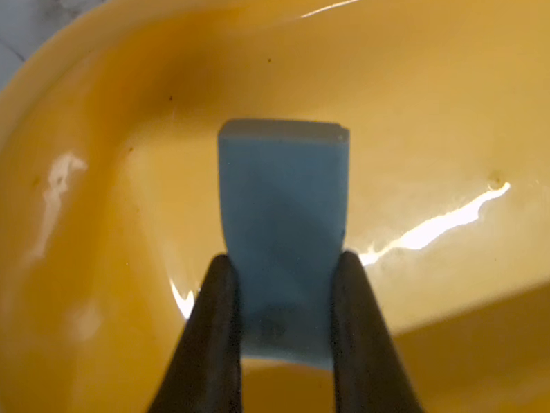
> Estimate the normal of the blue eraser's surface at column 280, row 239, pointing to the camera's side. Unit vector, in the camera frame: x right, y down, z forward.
x=-0.13, y=0.49, z=-0.86
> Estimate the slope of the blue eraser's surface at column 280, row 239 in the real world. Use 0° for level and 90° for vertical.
10 deg.
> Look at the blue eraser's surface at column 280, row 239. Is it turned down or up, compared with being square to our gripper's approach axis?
Up.
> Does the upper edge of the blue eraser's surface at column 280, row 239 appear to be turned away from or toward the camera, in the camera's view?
Toward the camera.
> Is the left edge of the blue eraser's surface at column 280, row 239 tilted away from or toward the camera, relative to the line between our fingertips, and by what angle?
Away from the camera by 6 deg.
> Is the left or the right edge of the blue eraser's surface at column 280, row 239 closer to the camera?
The right edge.
